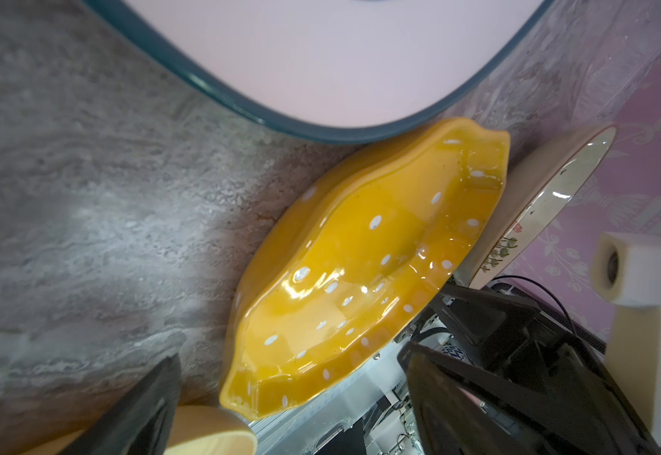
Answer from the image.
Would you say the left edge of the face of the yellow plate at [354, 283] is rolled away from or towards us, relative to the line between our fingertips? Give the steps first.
Normal (right, down, forward): x=0.60, y=0.56, z=-0.57
Line between the fingertips: x=0.99, y=0.00, z=0.15
Result: towards
